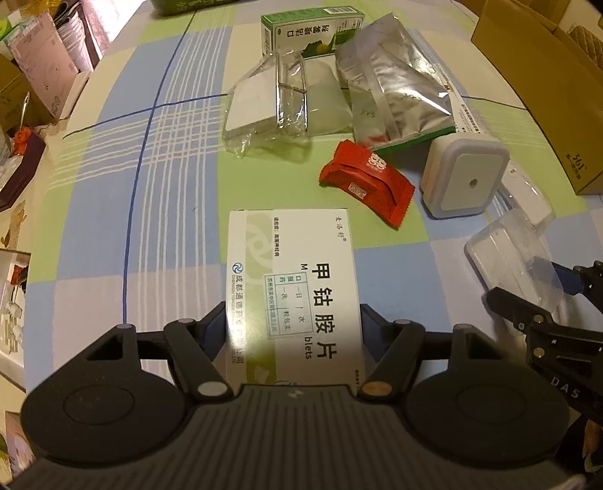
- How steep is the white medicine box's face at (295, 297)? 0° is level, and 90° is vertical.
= 2°
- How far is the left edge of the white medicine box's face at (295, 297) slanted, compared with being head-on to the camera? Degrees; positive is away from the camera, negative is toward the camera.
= -3
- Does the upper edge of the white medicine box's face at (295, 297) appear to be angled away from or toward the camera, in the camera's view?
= away from the camera
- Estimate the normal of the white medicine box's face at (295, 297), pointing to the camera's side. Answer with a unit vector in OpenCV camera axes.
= (0.07, -0.38, -0.92)
